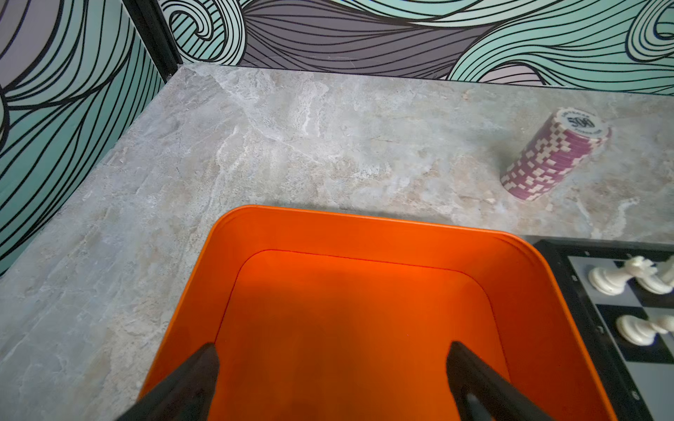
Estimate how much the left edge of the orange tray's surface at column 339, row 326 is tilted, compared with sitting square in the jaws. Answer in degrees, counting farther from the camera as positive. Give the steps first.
Normal (right, down, forward): [0.04, -0.60, -0.80]
Line between the fingertips: [1.00, 0.00, 0.03]
Result: -1
